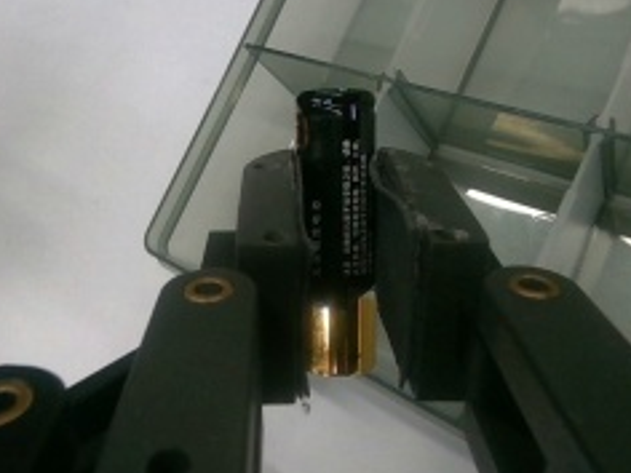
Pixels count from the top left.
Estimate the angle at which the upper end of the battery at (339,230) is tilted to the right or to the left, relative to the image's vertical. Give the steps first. Ends: upper (332,88); lower (346,375)
Result: to the left by 3 deg
